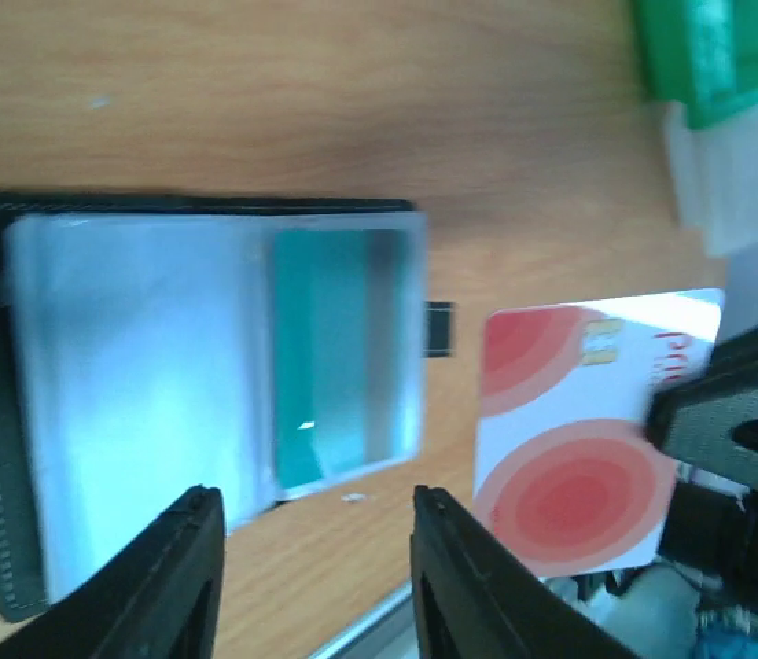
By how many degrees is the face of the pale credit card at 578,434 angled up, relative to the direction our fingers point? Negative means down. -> 4
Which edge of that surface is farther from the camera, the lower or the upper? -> Lower.
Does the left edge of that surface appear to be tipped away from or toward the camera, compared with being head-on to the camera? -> Toward.
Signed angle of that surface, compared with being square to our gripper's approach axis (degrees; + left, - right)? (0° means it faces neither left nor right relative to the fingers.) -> -7
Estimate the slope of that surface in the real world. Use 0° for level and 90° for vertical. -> 36°.
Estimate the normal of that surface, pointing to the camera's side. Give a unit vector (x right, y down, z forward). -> x=0.22, y=0.38, z=-0.90
